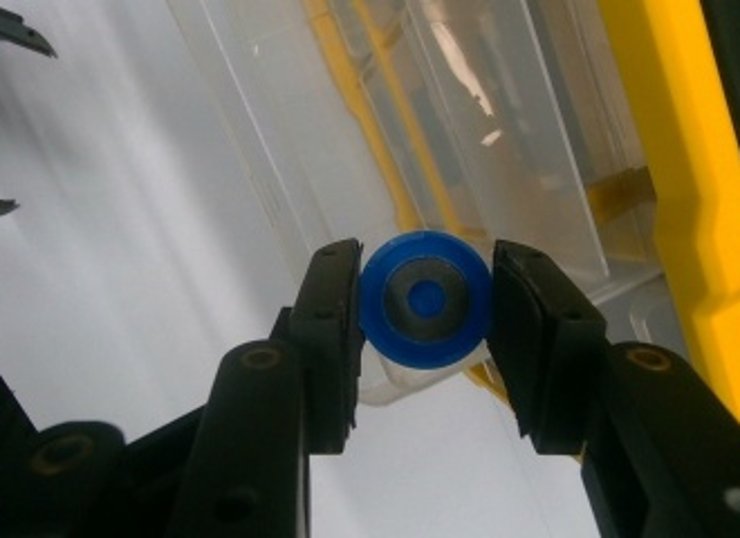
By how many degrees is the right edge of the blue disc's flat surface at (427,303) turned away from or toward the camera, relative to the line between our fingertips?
Toward by 1 deg.
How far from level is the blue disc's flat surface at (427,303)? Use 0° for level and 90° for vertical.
15 deg.
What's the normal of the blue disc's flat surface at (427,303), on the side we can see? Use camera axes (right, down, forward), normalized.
(-0.05, 0.01, -1.00)
